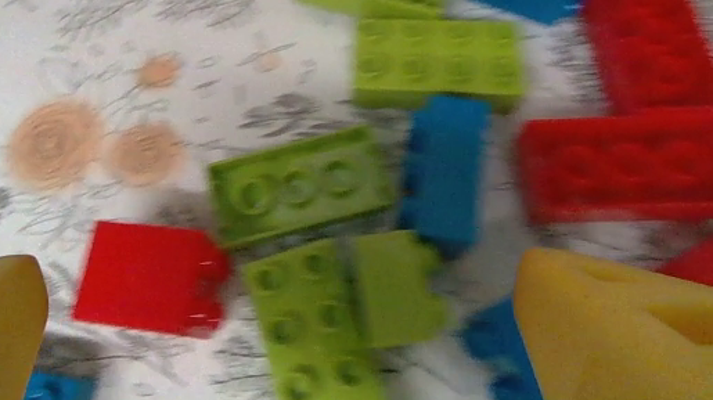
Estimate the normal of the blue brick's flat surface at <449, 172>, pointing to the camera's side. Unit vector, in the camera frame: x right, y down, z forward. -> [0.00, -0.25, -0.97]
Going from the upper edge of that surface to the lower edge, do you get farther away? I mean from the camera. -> no
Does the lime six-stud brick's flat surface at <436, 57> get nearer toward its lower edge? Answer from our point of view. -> yes
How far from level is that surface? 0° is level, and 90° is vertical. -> 3 degrees
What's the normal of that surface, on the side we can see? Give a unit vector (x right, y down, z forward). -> [0.01, -0.20, -0.98]
